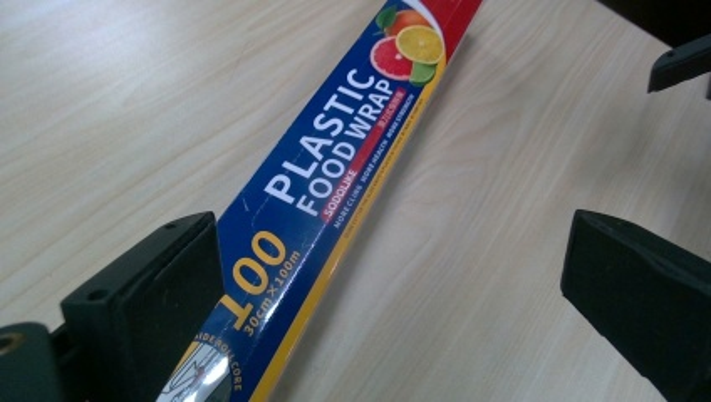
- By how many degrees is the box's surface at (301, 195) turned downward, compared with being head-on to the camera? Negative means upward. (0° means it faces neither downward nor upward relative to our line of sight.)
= -25
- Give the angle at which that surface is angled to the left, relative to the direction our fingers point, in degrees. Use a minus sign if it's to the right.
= -10
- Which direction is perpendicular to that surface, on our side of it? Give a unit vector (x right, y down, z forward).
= [0.13, -0.41, -0.90]
